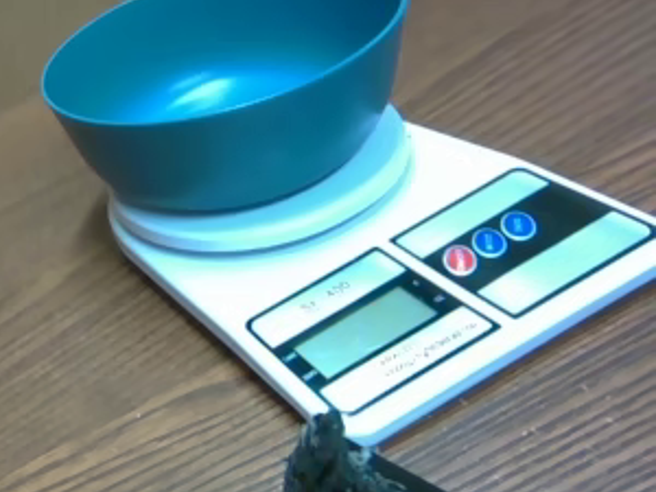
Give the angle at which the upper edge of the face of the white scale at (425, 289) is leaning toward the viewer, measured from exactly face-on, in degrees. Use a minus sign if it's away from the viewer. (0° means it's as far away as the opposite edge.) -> -43
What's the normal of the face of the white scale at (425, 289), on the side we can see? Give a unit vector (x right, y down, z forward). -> x=-0.03, y=-0.72, z=-0.70
